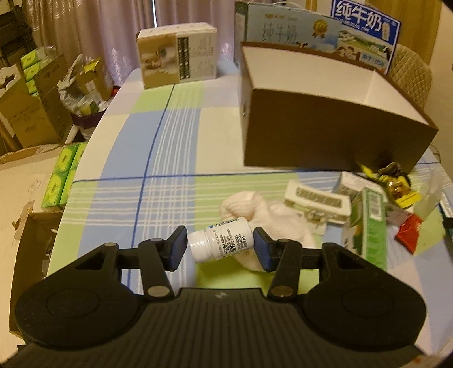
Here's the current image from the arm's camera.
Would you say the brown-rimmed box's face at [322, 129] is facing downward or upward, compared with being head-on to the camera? Down.
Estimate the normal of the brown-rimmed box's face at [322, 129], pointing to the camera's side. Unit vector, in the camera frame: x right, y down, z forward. x=-0.01, y=0.78, z=-0.62
